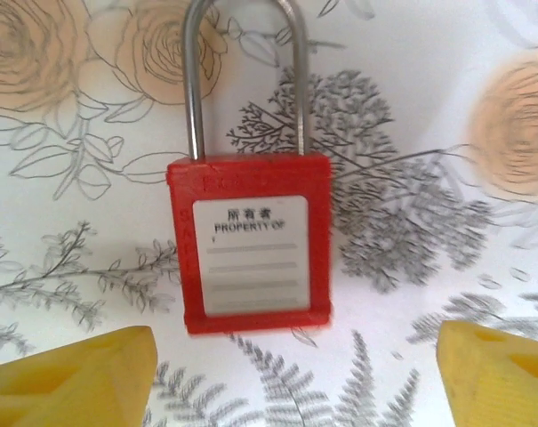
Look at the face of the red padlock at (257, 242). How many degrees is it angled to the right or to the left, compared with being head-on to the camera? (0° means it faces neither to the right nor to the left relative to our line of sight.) 0 degrees
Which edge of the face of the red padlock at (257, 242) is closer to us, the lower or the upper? the upper edge
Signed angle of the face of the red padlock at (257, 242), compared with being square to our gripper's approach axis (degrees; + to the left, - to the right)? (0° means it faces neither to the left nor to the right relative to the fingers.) -5
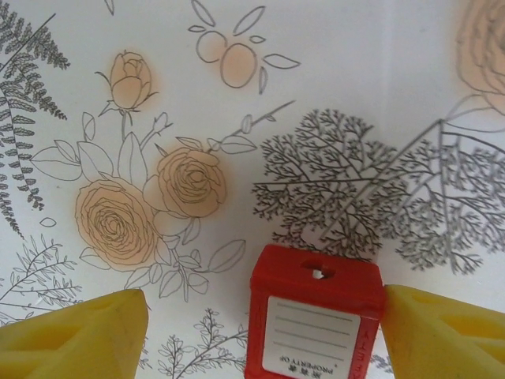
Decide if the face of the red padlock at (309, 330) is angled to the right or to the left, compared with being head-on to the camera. to the left
